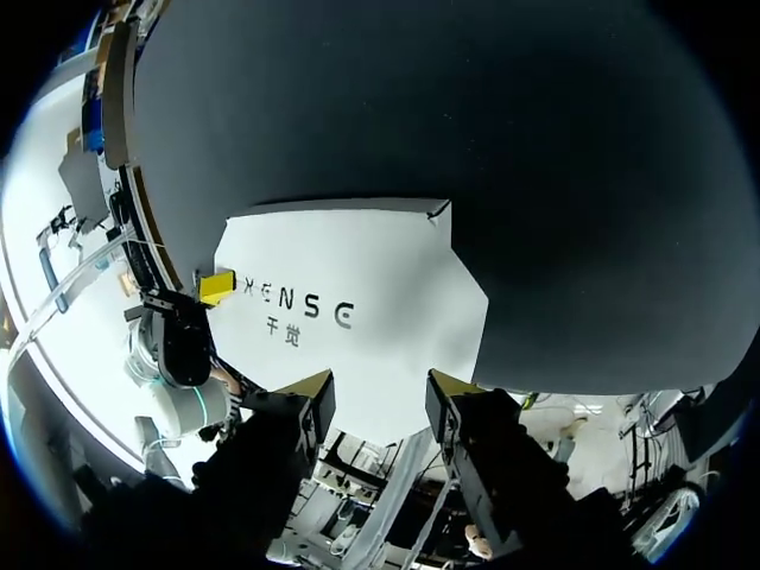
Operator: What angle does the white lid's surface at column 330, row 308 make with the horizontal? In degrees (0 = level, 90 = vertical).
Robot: 34°
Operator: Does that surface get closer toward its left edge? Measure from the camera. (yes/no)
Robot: no
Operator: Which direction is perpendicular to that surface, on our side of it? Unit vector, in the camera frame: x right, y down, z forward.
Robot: x=-0.43, y=-0.03, z=-0.90
